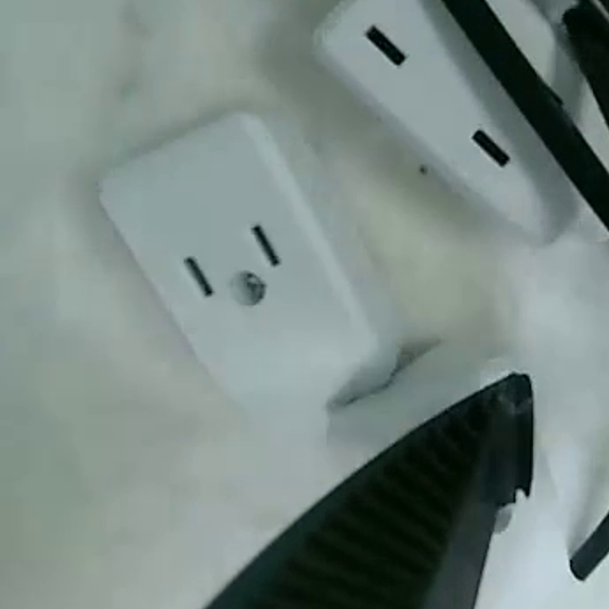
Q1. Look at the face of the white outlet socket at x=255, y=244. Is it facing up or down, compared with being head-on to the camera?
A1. down

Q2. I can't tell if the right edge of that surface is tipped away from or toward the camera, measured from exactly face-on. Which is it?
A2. toward the camera

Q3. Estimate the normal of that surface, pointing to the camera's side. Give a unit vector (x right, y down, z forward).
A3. (-0.27, 0.27, -0.92)

